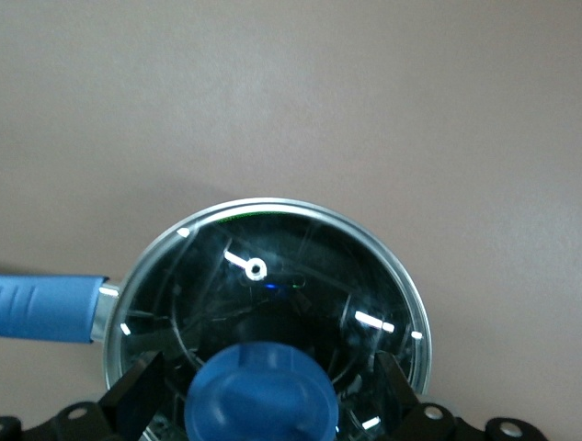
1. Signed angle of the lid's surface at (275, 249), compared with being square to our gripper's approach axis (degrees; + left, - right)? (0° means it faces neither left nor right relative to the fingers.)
-4
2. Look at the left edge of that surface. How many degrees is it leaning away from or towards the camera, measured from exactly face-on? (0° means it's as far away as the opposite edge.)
1° towards
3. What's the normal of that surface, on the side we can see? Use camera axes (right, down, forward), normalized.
(0.06, -0.05, -1.00)
